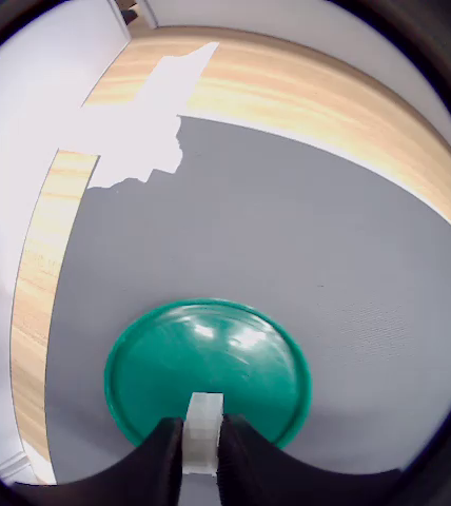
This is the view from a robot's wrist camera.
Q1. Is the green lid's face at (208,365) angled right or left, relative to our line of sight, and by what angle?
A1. Left by 7°.

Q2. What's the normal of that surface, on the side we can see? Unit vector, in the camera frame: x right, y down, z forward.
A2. [-0.07, -0.12, -0.99]

